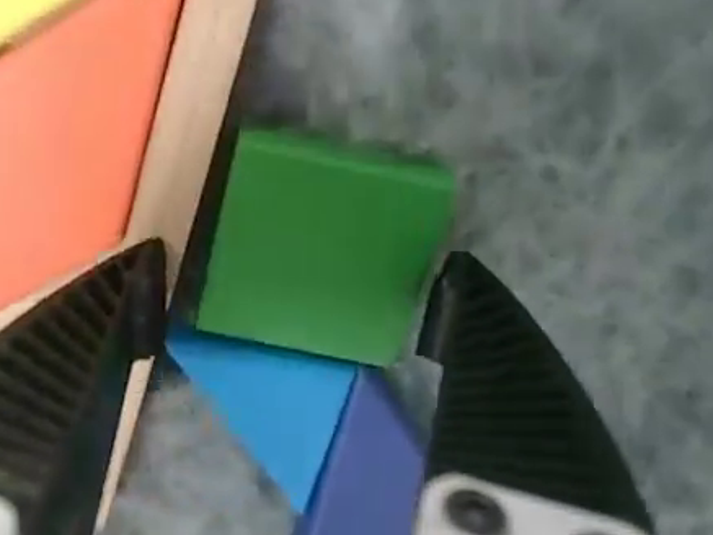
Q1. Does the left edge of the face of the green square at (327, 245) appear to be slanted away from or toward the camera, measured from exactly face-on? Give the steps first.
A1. Normal (right, down, forward): (0.17, 0.50, -0.85)
Result: Toward the camera.

